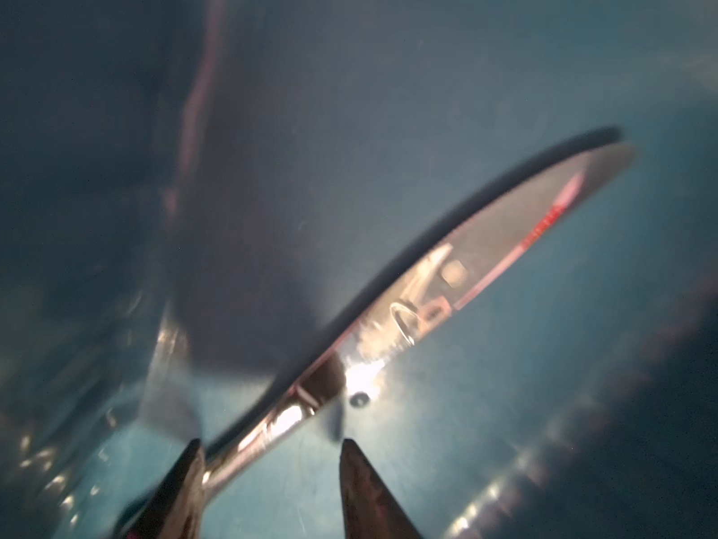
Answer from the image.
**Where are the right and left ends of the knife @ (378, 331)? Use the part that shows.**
(614, 127) and (197, 488)

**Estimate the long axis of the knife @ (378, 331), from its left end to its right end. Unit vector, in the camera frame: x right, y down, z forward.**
[0.73, -0.68, -0.05]

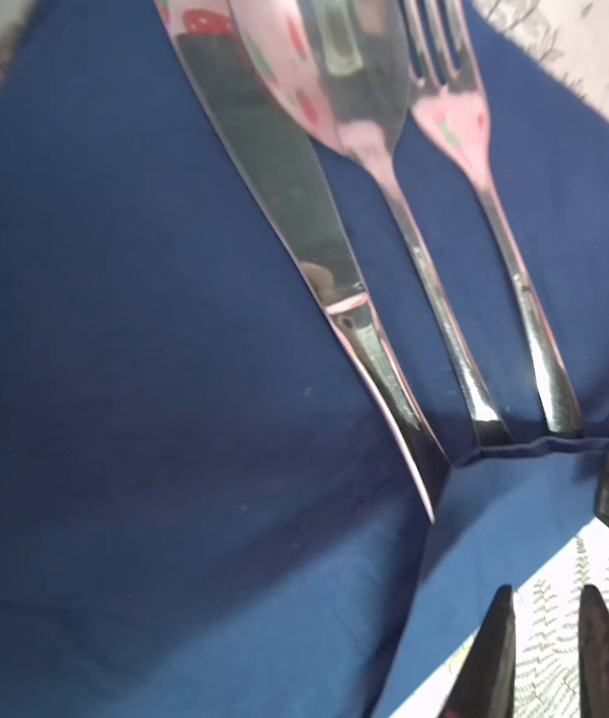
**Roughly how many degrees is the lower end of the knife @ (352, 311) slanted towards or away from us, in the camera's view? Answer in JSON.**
{"direction": "away", "degrees": 6}

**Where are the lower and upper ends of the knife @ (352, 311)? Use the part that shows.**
(452, 509) and (207, 28)

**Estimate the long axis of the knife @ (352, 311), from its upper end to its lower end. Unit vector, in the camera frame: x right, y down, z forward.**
[0.46, 0.88, 0.12]

